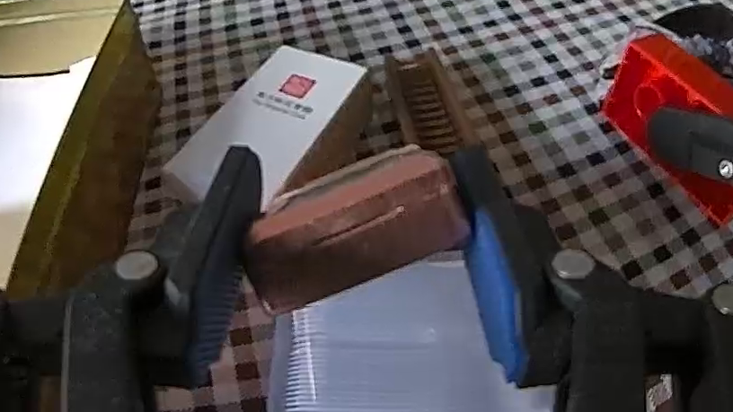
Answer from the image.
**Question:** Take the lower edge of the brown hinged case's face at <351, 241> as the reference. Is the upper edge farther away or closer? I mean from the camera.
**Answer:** Closer

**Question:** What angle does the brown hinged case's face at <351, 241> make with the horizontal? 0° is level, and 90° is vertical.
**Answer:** 50 deg

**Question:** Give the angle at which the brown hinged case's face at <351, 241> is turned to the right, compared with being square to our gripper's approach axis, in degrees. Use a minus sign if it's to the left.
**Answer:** 0

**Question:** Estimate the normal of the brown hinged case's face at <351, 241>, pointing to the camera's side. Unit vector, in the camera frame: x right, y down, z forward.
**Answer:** x=0.04, y=0.23, z=-0.97

